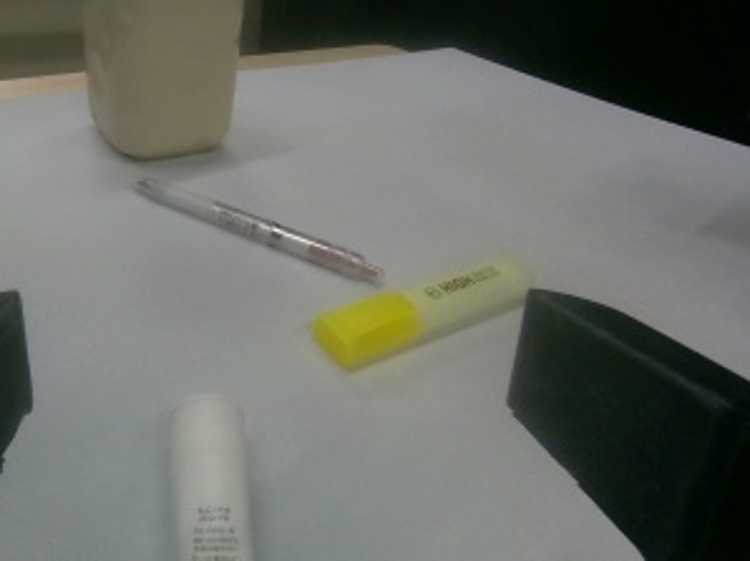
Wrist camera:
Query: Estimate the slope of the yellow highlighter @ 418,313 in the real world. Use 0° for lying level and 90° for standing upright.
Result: 0°
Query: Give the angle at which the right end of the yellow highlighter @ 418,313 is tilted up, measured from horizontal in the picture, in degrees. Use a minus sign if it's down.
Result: 18
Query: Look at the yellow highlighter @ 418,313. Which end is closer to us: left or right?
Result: The left end
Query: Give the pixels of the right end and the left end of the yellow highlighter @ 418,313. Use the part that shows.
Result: 530,275 and 318,346
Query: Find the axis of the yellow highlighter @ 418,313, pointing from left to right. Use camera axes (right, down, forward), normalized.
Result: x=0.74, y=-0.22, z=0.64
